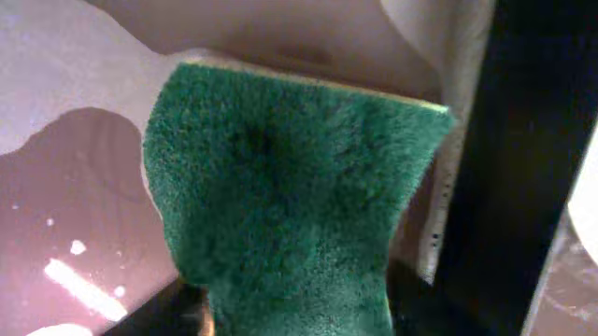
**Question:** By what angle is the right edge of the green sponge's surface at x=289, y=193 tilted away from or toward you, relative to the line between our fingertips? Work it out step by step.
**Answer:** Normal (right, down, forward): x=0.02, y=0.22, z=-0.97
Line between the fingertips: x=1.00, y=0.01, z=0.00
Result: away by 1 degree

